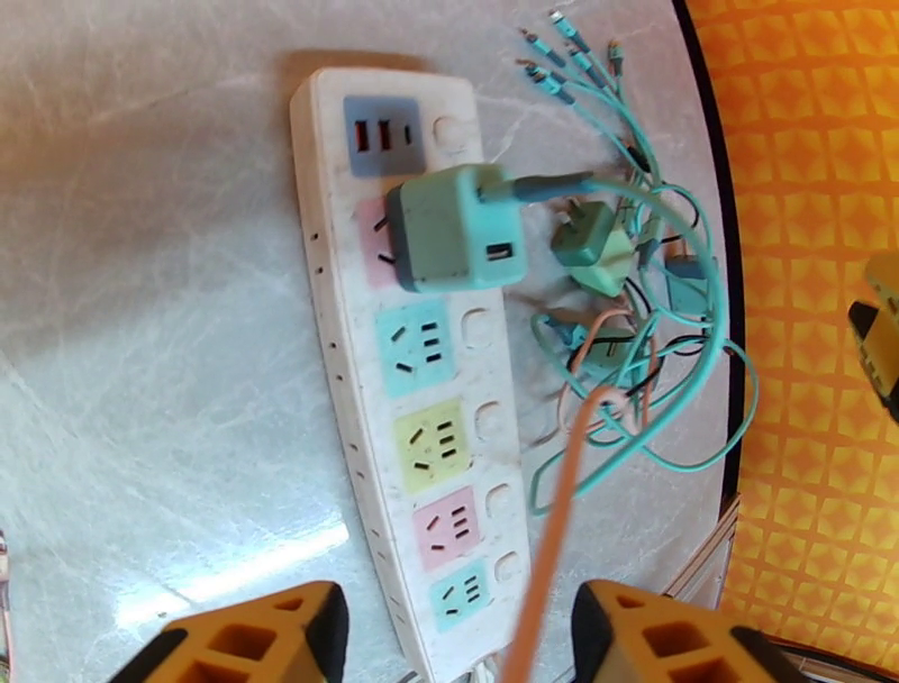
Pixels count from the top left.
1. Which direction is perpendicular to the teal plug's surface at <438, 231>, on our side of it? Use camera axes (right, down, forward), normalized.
x=-0.76, y=0.21, z=-0.62
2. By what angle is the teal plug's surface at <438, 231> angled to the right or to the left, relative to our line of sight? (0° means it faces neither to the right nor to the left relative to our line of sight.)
51 degrees left
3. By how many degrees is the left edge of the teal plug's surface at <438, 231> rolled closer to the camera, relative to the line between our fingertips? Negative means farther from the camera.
-49
